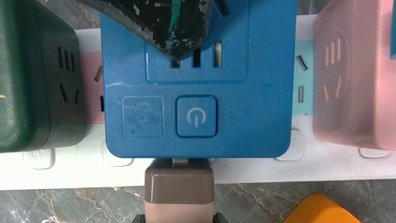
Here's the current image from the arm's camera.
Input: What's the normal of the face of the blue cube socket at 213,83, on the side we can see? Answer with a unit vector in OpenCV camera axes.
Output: [-0.02, -0.03, -1.00]
